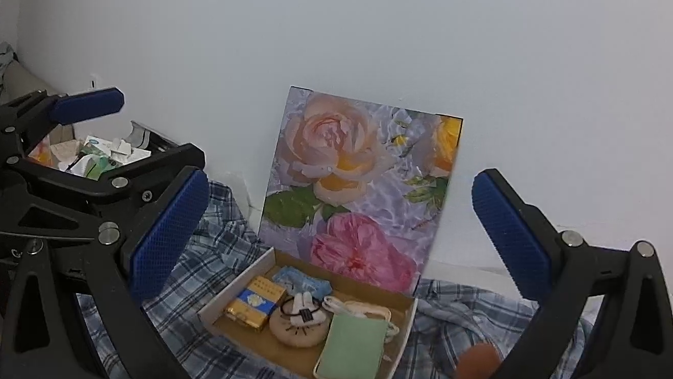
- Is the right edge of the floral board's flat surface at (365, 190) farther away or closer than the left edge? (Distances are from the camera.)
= closer
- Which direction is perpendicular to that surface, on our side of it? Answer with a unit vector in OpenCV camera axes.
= x=-0.37, y=0.10, z=-0.92
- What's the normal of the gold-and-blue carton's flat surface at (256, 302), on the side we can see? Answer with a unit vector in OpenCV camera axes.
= x=0.16, y=-0.81, z=-0.57
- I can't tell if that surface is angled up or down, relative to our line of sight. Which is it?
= up
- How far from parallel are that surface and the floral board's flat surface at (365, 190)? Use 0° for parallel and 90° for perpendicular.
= 67 deg
